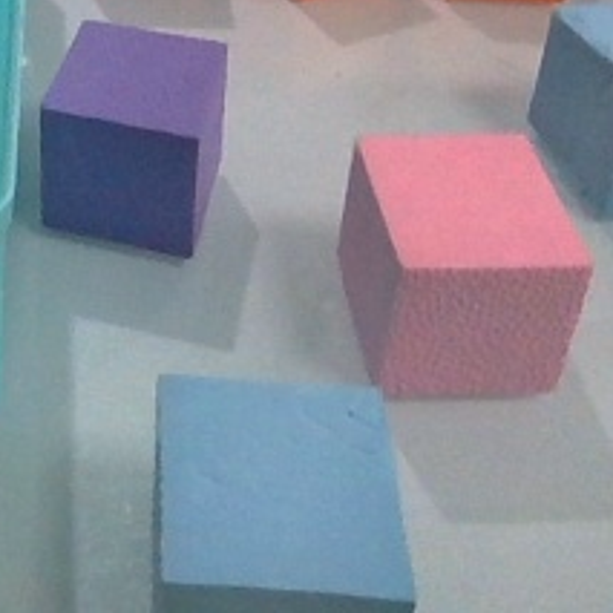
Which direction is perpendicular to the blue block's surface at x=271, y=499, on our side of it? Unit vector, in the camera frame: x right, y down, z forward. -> x=0.12, y=-0.66, z=-0.74
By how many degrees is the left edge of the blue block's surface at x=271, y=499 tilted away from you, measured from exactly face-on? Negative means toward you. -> -8
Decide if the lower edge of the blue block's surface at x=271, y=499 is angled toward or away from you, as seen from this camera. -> toward
